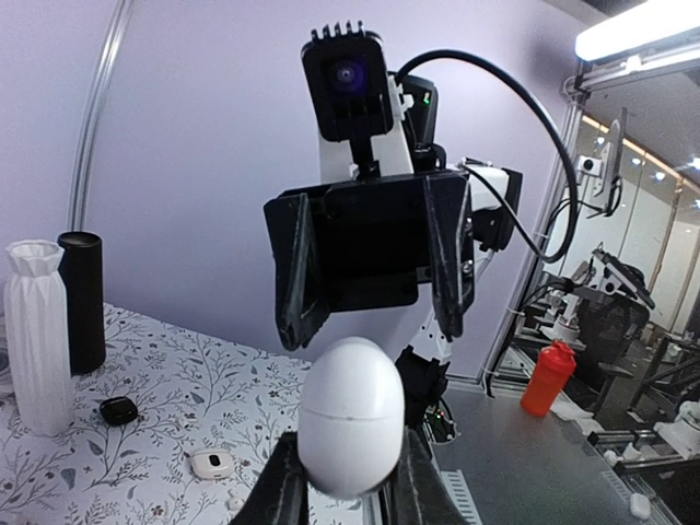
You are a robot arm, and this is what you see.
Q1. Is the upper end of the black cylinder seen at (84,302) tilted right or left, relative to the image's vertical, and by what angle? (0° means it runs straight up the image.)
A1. Left by 3°.

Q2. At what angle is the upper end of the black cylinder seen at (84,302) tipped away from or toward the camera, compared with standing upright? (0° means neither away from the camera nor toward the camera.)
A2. Away from the camera by 2°.

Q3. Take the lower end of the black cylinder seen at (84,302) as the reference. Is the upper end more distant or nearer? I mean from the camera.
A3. Nearer.

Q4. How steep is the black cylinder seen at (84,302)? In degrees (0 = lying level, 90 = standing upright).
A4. 86°.

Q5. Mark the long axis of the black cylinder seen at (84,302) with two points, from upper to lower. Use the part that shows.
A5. (83,232) and (91,373)

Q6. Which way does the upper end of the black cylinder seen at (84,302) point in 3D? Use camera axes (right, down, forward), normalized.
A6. (0.19, -0.95, -0.24)

